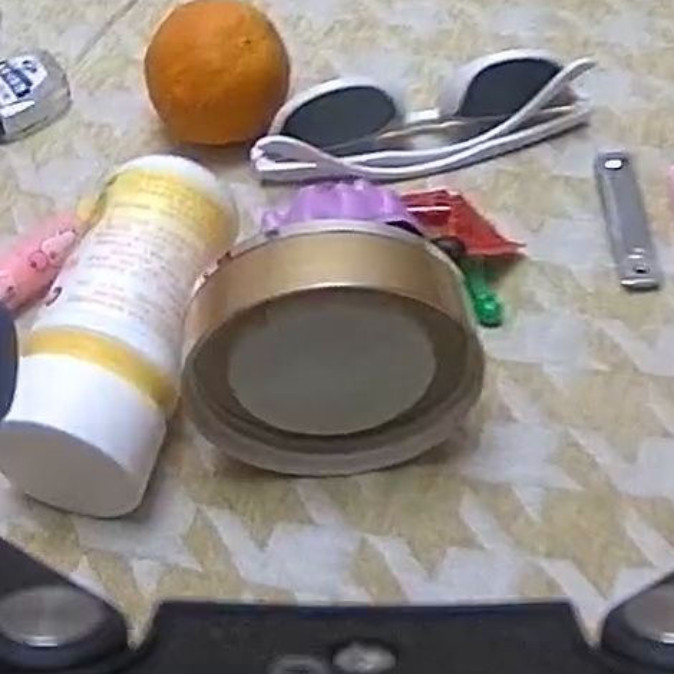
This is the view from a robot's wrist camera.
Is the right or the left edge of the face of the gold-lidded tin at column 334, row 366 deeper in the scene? The right edge
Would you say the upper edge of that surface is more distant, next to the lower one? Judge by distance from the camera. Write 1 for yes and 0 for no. 0
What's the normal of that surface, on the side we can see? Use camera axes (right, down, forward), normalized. (0.13, 0.76, -0.64)
